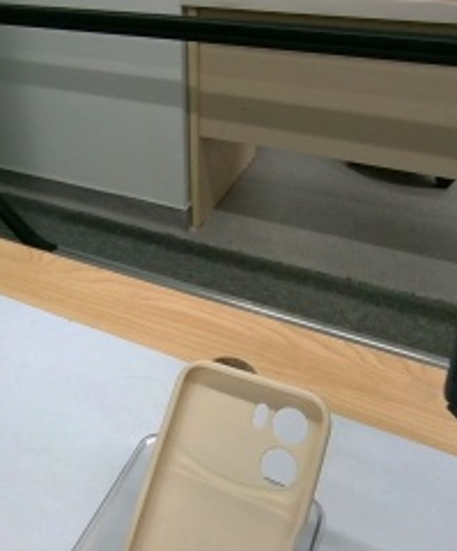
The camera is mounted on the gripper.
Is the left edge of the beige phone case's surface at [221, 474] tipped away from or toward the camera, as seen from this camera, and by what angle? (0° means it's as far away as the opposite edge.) Away by 8 degrees
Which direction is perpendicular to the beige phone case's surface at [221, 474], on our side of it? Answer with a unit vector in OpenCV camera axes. (-0.12, -0.34, -0.93)
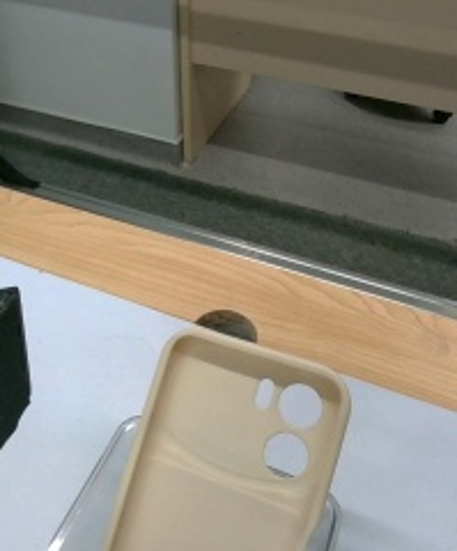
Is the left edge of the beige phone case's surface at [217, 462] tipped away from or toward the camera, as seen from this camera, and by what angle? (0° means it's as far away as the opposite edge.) Away by 8 degrees
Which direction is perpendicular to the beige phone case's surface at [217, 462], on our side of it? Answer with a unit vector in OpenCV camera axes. (-0.11, -0.23, -0.97)
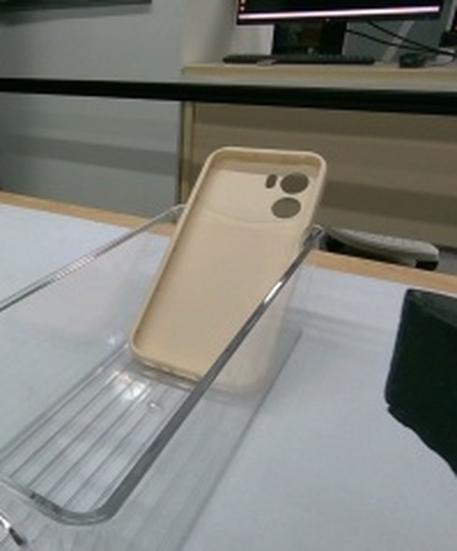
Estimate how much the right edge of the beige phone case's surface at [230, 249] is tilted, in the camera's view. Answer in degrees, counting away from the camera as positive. -6
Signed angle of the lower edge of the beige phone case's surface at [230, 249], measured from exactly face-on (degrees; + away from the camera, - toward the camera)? -37
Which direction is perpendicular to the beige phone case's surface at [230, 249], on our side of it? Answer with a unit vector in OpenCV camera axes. (-0.09, -0.56, -0.82)
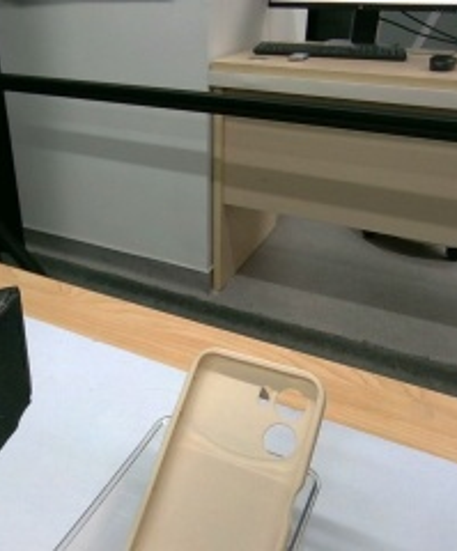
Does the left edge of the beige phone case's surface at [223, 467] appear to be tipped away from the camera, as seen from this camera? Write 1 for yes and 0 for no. 1
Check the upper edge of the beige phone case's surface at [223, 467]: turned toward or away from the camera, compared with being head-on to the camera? Away
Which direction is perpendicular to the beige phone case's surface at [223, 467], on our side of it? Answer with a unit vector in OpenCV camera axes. (-0.15, -0.49, -0.86)
